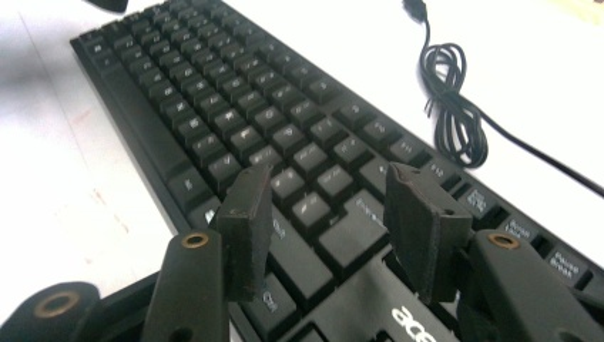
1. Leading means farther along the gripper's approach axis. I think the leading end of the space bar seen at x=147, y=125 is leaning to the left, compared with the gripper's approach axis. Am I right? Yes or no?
Yes.
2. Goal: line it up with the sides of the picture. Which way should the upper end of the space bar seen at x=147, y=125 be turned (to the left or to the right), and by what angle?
Turn it 34 degrees to the right.
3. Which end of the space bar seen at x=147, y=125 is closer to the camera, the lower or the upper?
The lower end.
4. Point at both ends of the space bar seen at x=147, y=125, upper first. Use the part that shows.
x=111, y=71 and x=179, y=174
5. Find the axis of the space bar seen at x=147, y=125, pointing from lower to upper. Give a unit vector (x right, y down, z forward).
(-0.61, -0.61, 0.50)
